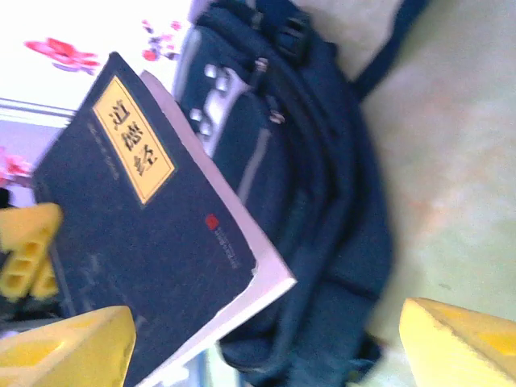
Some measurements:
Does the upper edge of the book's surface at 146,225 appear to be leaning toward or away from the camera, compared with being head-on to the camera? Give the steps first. Normal (right, down, forward): (-0.48, -0.18, -0.86)
Result: Away.
